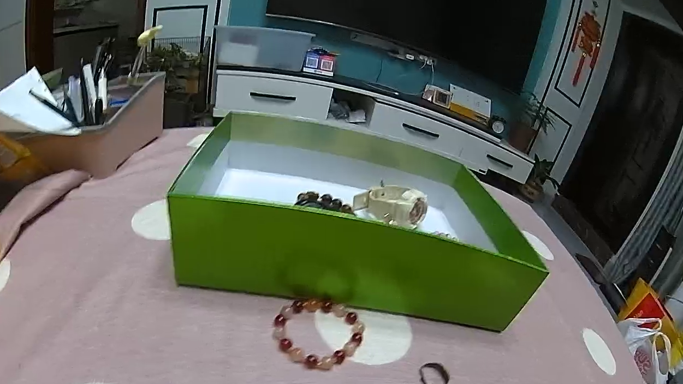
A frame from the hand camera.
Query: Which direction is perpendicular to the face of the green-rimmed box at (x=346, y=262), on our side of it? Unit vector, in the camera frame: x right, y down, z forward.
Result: x=0.08, y=0.46, z=-0.88
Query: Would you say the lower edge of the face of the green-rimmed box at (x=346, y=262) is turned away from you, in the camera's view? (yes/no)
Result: yes
